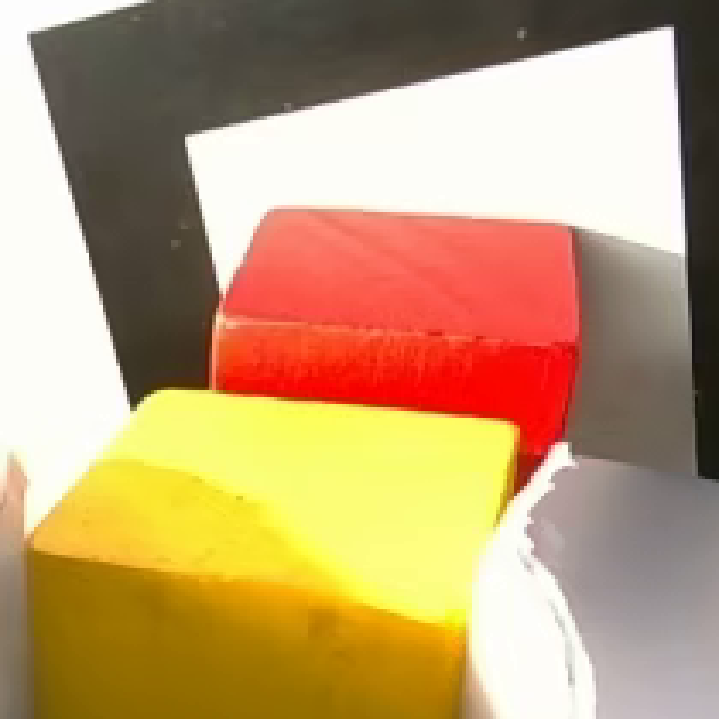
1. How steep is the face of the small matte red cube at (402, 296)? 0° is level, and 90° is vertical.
89°
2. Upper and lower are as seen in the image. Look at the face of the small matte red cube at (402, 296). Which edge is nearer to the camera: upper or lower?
Lower
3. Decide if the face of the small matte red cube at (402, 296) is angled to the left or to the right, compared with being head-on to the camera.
Right
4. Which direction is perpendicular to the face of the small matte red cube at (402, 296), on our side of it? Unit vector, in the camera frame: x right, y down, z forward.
(0.08, -0.90, -0.42)
